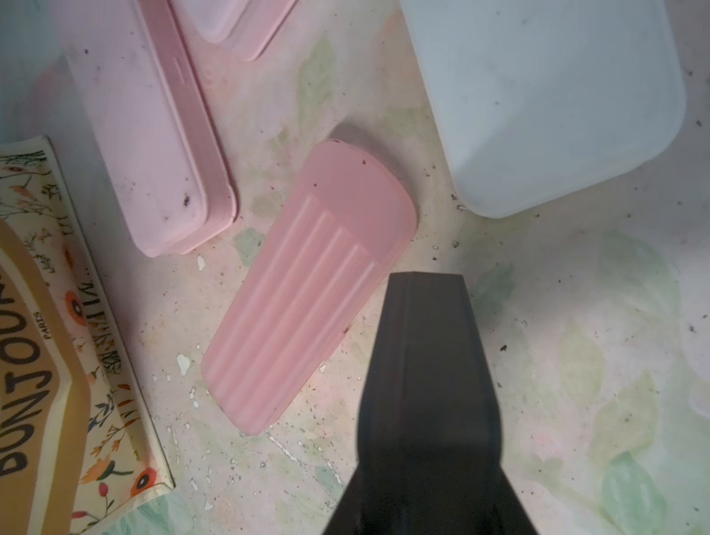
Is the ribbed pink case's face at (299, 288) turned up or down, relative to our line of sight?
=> down
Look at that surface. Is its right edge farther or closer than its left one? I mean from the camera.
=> closer
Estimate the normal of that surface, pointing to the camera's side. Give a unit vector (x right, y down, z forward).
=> [-0.52, 0.16, -0.84]
